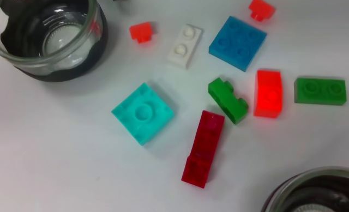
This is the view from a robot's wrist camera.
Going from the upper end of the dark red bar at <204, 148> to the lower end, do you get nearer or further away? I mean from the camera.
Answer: Nearer
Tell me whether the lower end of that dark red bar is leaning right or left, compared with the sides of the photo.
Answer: Left
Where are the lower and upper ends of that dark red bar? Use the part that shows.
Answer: <192, 184> and <215, 113>
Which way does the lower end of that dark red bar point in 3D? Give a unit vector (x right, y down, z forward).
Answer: x=-0.34, y=0.91, z=-0.24
